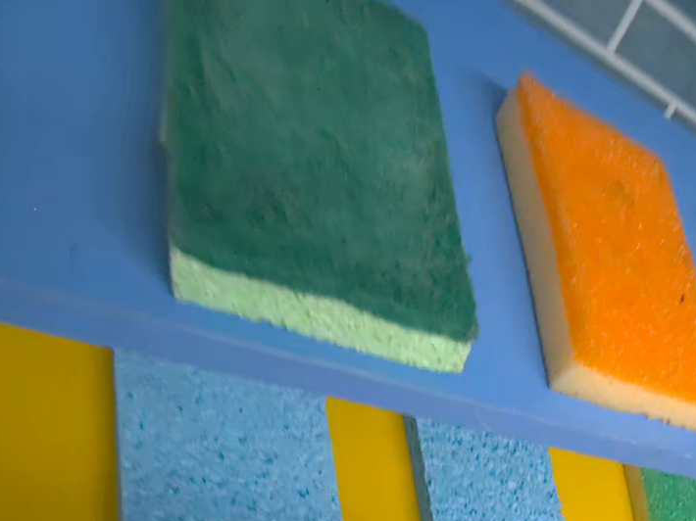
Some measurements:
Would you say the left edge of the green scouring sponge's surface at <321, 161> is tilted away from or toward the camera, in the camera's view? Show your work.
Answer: Normal (right, down, forward): [0.32, -0.67, -0.67]
Result: toward the camera
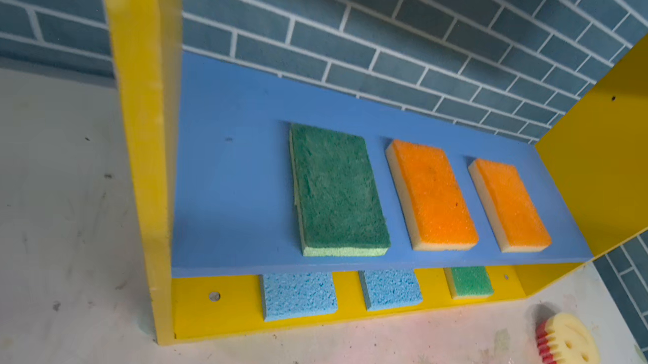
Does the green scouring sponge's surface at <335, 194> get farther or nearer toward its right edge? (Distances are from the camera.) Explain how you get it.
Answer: Normal (right, down, forward): [0.29, -0.60, -0.74]
Result: farther
